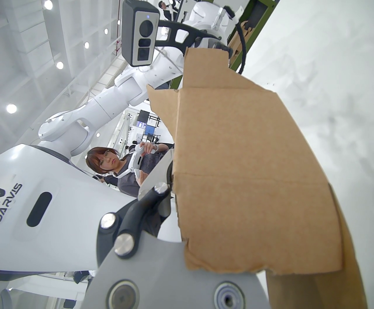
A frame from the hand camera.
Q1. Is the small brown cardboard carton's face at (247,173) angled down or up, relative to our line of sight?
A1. Up.

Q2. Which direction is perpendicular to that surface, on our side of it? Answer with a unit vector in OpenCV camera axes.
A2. x=0.05, y=-0.54, z=-0.84

